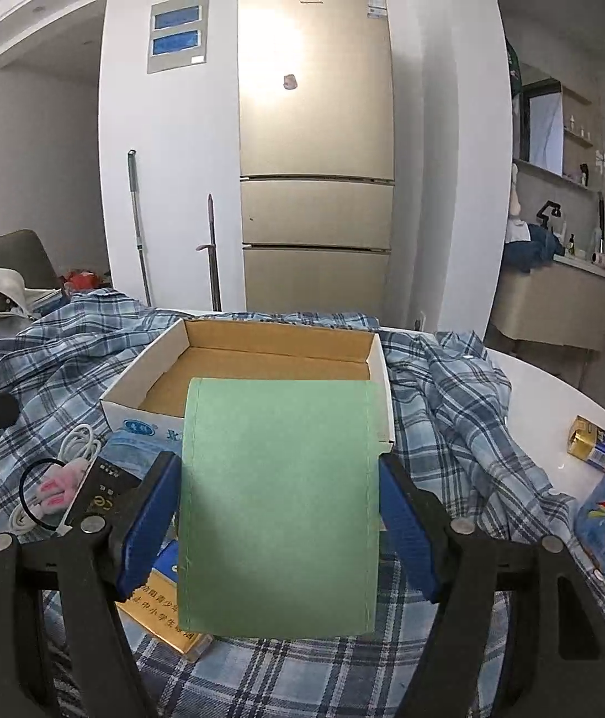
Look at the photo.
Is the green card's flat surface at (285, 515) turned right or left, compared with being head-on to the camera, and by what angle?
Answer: 0 deg
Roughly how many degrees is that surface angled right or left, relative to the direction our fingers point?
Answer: 2 deg left
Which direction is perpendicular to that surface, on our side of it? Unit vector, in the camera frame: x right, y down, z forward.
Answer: x=0.05, y=-0.45, z=-0.89
